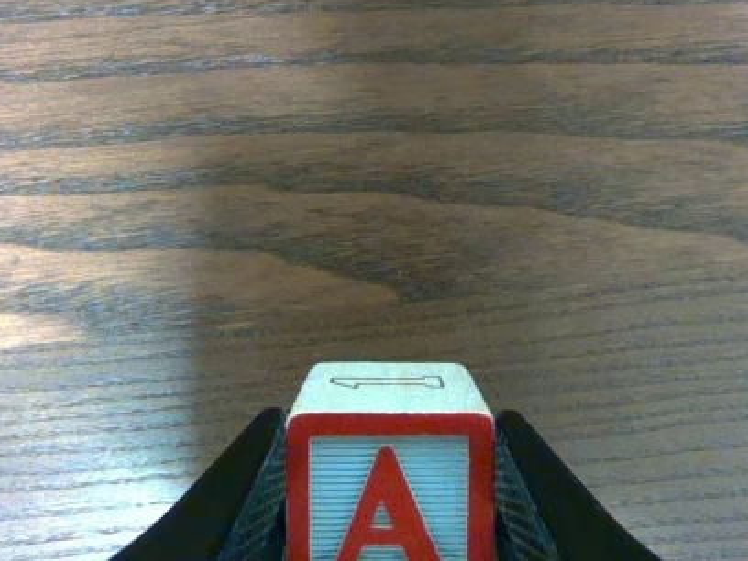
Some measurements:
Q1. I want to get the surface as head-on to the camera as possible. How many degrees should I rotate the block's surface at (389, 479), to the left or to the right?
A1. turn it 3 degrees left

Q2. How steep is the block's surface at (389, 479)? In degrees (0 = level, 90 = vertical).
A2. 2 degrees

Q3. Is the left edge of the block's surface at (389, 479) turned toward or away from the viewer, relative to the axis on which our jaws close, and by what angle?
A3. 2 degrees toward

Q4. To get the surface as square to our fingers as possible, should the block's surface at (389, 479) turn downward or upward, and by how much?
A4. turn it 27 degrees down

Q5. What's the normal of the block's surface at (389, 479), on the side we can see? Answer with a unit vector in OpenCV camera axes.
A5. x=0.02, y=0.07, z=-1.00

